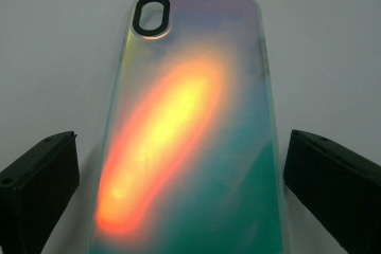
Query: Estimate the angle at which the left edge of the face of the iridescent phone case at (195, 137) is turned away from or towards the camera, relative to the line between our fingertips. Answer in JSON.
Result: {"direction": "away", "degrees": 2}
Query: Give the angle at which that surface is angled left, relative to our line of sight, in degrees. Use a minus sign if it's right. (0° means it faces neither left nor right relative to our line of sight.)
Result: -8
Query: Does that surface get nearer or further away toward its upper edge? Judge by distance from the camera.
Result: Further away
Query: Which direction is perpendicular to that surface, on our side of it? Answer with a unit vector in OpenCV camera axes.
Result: x=0.10, y=-0.38, z=-0.92
